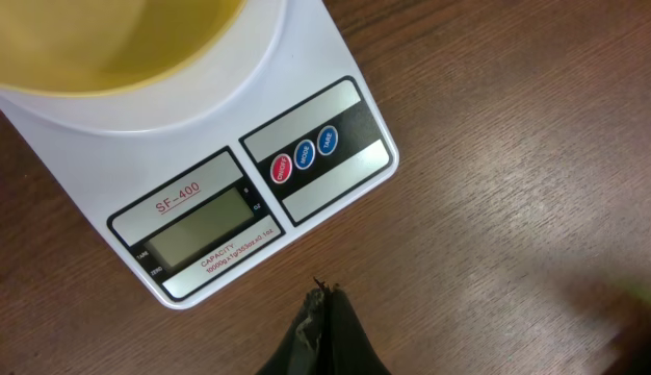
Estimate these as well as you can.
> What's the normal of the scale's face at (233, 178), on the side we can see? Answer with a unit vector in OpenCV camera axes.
x=0.25, y=0.17, z=-0.95
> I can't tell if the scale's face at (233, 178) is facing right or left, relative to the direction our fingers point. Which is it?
Right.
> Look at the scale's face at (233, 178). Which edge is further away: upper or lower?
The lower edge.
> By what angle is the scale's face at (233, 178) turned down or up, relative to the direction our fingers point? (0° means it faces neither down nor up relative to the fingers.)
16° up.
